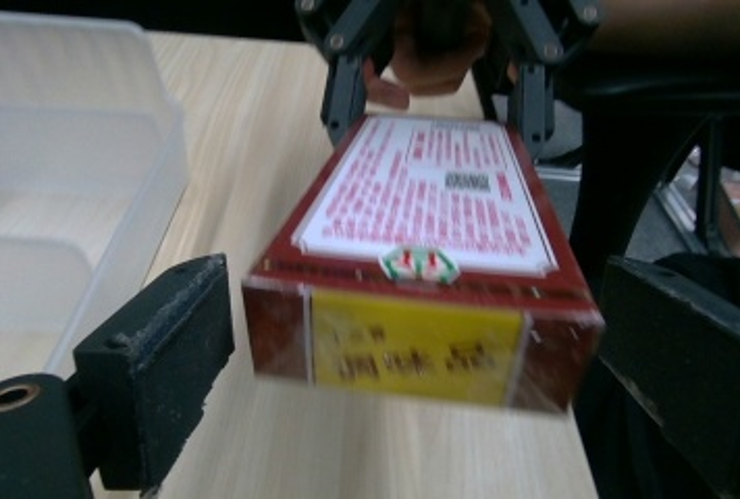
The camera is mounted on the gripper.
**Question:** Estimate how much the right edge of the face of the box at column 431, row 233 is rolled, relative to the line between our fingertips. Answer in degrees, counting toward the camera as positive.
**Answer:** 0

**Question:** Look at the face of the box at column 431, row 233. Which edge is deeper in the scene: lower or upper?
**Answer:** Upper.

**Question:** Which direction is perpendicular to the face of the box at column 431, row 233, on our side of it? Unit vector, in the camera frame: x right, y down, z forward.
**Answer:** x=-0.01, y=-0.84, z=-0.54

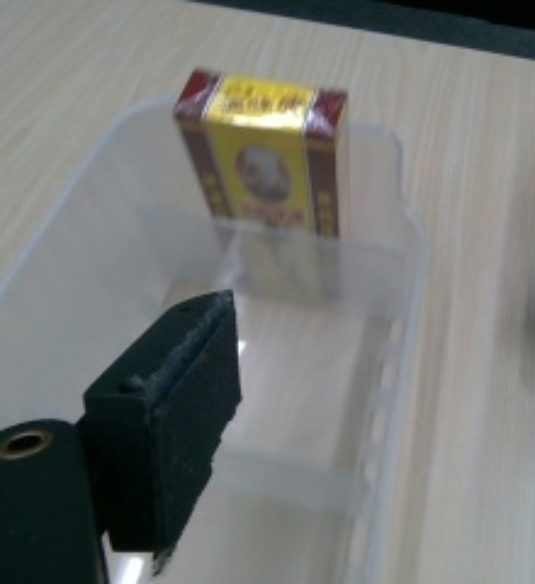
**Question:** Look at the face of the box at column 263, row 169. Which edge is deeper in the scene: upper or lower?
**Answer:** Lower.

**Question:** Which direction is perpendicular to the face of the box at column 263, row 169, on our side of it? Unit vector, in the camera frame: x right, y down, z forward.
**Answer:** x=-0.26, y=0.85, z=-0.46

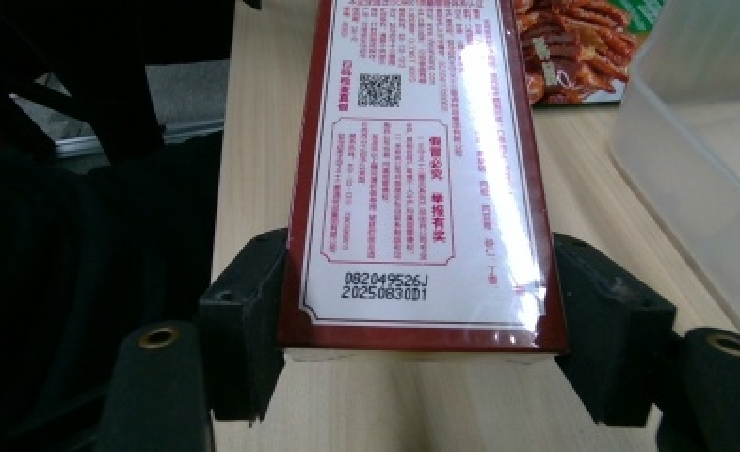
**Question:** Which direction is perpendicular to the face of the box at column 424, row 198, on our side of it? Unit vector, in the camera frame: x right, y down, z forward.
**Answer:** x=-0.01, y=-0.44, z=-0.90

